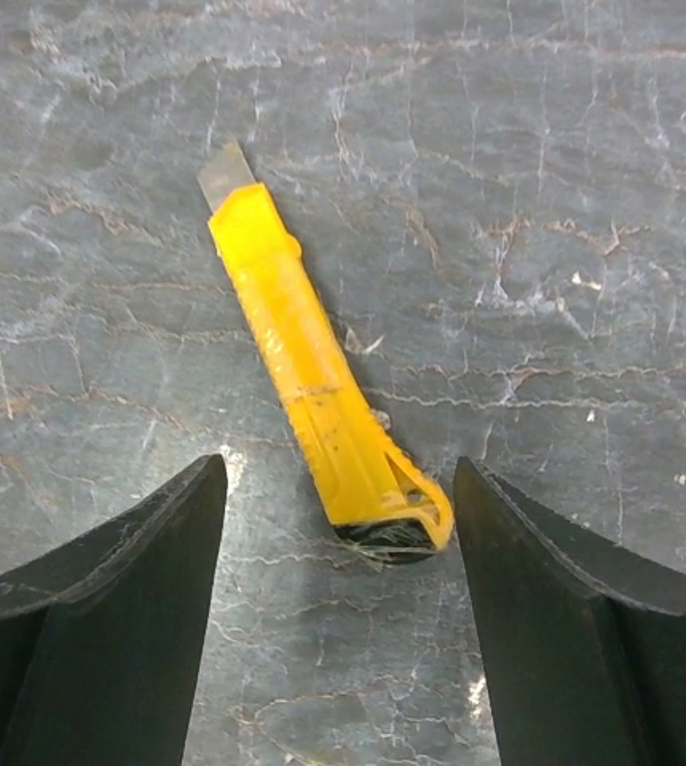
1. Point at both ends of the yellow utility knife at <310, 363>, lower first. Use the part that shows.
<403, 568> and <213, 151>
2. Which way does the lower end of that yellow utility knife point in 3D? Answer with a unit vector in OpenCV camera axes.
(0.41, 0.88, -0.23)
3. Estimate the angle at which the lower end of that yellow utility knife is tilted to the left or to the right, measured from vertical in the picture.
25° to the right.
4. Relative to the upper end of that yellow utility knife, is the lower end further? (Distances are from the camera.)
No.
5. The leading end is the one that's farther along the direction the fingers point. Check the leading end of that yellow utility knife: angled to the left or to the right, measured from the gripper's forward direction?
To the left.
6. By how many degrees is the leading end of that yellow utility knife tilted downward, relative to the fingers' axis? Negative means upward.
-26
